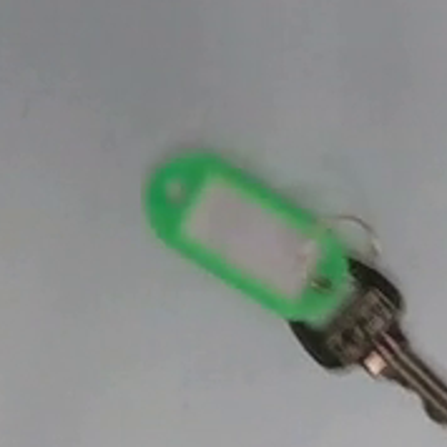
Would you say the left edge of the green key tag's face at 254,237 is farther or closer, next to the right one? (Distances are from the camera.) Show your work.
Normal (right, down, forward): [-0.21, 0.03, -0.98]
Result: Farther.

